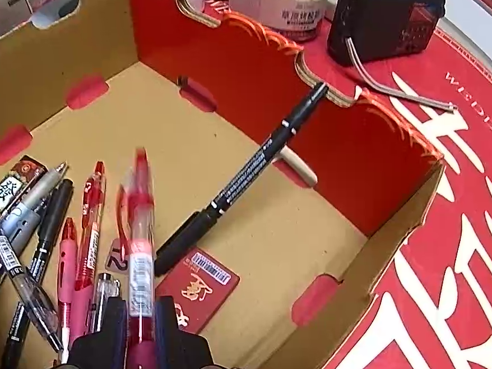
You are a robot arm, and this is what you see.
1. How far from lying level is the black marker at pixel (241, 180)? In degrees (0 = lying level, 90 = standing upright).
33 degrees.
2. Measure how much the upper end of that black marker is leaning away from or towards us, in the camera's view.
4 degrees towards.
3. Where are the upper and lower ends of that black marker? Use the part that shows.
(327, 85) and (152, 273)
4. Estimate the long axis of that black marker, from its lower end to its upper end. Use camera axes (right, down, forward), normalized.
[0.69, -0.72, -0.07]
